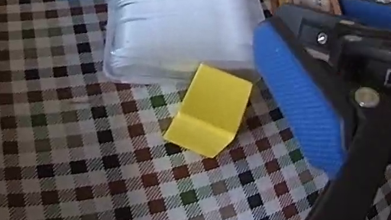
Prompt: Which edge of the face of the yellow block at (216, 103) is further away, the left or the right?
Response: Right.

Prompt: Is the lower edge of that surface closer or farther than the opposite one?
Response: Closer.

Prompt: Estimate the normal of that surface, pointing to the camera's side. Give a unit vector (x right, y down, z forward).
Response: x=0.23, y=-0.44, z=-0.86

